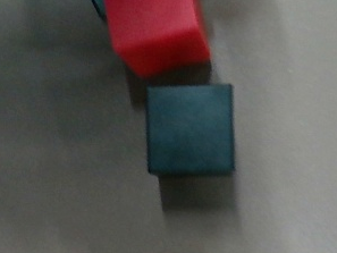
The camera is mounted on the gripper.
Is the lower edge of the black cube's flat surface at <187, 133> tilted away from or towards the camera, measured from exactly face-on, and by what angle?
Towards by 7°.

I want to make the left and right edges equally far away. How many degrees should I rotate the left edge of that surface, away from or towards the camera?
Turn it towards the camera by 5°.

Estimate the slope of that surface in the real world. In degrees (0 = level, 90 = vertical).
3°.

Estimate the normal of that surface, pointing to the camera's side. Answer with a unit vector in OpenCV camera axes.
(-0.14, -0.13, -0.98)

